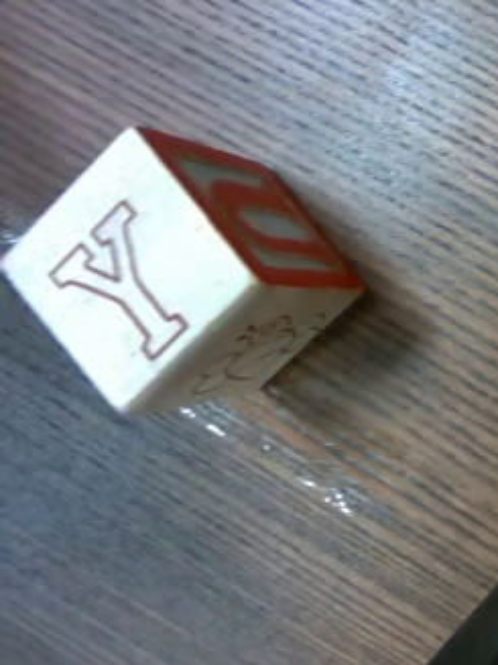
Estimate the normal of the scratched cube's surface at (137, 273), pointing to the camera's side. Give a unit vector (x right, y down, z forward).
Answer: (-0.59, 0.04, -0.80)
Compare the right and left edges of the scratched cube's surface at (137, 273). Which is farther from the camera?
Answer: left
